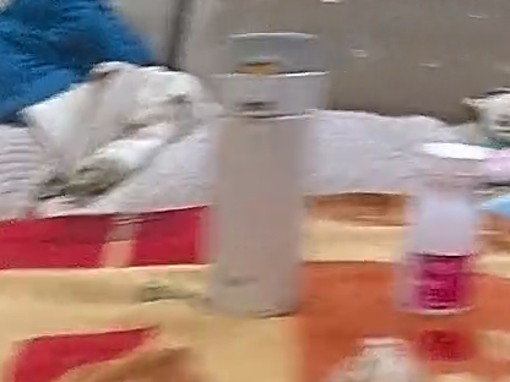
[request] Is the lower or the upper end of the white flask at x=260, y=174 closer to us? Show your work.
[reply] Ends: upper x=278, y=33; lower x=252, y=317
Axis, lower to upper (right, down, forward): [0.03, -0.95, -0.31]
Result: The upper end.
